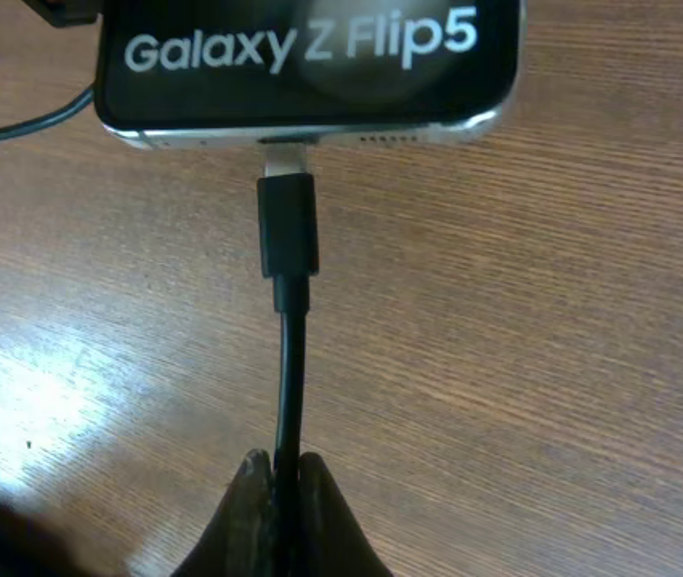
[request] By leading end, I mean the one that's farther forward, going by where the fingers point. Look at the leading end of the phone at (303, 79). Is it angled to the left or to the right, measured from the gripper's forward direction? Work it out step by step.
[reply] Ends: left (92, 82); right (518, 78)
Axis, right to left (right, down, forward): x=-0.98, y=-0.10, z=0.18
Fingers: x=-0.08, y=-0.42, z=0.91
Result: Left
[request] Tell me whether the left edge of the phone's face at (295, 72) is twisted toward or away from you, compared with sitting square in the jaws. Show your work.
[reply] Normal (right, down, forward): x=-0.17, y=-0.10, z=-0.98
Line between the fingertips: x=1.00, y=0.01, z=0.09
Result: Away
